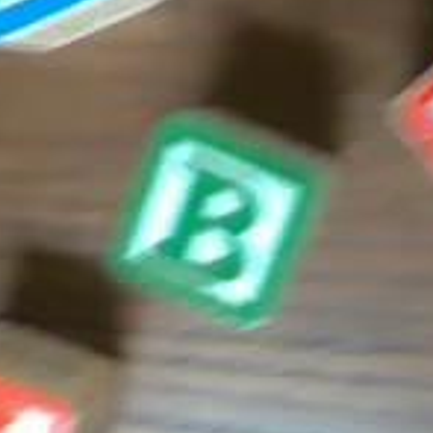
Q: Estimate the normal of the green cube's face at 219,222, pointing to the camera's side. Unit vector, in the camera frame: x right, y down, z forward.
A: x=-0.20, y=0.12, z=-0.97
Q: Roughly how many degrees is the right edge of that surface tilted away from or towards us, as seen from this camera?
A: Towards by 12 degrees
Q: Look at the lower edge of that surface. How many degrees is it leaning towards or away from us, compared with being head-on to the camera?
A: Away by 7 degrees
